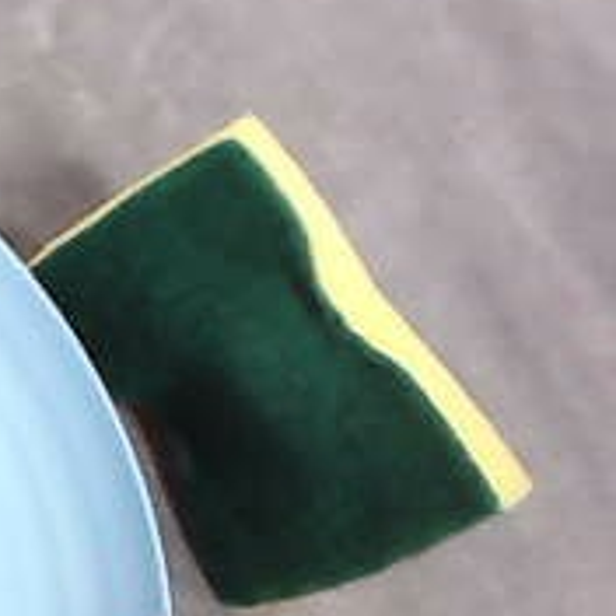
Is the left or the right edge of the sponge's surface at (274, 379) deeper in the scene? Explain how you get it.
Normal (right, down, forward): (-0.37, 0.24, -0.90)
Result: the left edge
